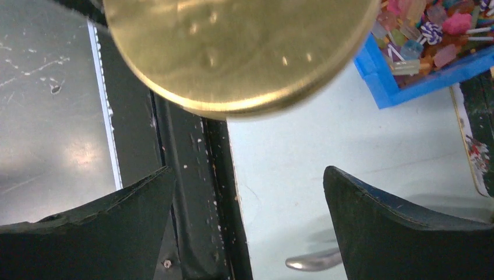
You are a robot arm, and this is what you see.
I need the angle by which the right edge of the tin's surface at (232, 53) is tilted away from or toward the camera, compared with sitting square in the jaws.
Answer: 12° toward
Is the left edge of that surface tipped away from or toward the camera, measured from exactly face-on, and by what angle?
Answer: 17° away
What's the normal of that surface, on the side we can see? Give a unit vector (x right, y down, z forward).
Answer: [-0.23, 0.08, -0.97]
